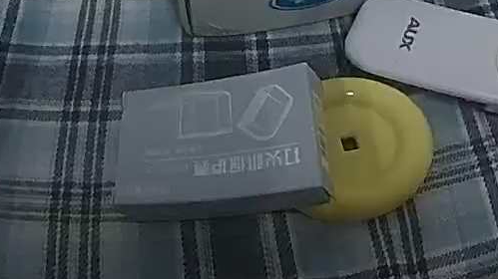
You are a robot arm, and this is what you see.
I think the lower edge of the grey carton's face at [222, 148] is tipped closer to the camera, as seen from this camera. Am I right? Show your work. Normal (right, down, forward): x=-0.26, y=-0.40, z=-0.88
Result: Yes.
